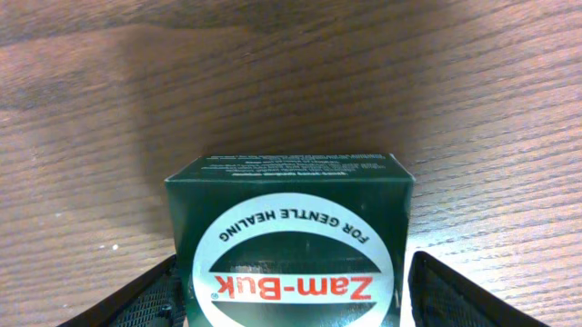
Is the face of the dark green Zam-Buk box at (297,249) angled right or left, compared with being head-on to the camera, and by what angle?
Left by 3 deg.
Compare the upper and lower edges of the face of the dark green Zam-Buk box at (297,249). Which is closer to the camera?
The upper edge.
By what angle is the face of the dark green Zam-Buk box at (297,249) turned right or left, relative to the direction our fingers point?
Left by 3 deg.
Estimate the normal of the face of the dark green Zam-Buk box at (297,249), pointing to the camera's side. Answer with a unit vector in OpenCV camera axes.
[-0.06, 0.25, -0.97]
